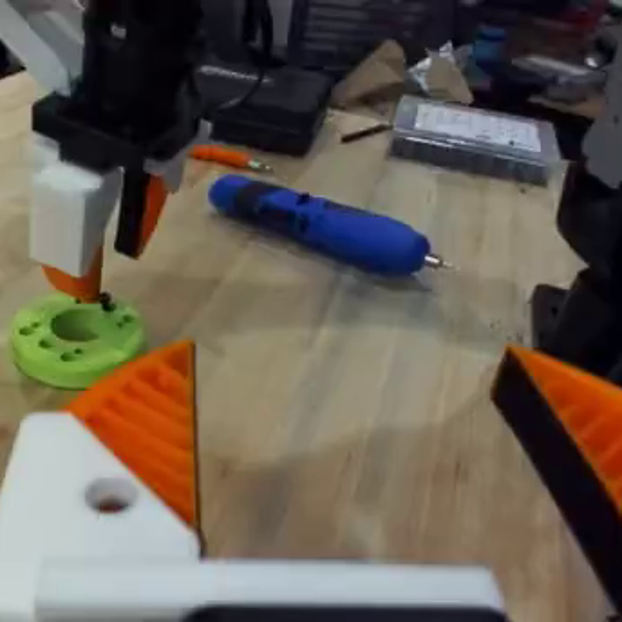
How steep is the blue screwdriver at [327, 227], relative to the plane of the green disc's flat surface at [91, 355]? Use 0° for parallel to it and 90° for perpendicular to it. 1°
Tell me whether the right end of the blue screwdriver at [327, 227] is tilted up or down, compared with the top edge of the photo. Down
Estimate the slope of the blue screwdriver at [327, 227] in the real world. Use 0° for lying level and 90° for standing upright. 1°
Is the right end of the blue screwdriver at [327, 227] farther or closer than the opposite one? Closer
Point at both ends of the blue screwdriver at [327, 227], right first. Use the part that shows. [449, 271] and [212, 184]
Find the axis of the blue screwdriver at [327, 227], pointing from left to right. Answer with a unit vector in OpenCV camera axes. (0.88, 0.39, -0.29)
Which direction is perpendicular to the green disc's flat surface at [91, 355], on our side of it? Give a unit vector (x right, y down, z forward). (0.19, -0.81, -0.56)
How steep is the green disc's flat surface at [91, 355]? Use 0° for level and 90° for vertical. 1°
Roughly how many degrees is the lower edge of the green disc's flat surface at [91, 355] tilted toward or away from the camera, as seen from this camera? 50° toward the camera
